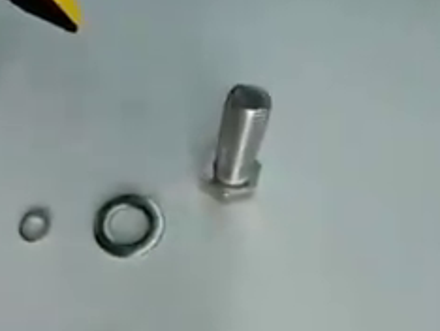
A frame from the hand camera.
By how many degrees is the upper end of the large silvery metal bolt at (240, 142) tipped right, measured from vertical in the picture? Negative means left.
10
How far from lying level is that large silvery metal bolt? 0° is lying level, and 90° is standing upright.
87°.
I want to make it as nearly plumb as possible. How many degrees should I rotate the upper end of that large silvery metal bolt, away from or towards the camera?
Turn it 2° towards the camera.
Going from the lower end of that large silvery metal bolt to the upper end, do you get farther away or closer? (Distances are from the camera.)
Closer.
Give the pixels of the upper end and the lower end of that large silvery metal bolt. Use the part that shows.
(249, 85) and (230, 199)
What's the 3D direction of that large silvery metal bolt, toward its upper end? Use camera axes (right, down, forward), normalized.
x=0.07, y=-0.63, z=-0.78
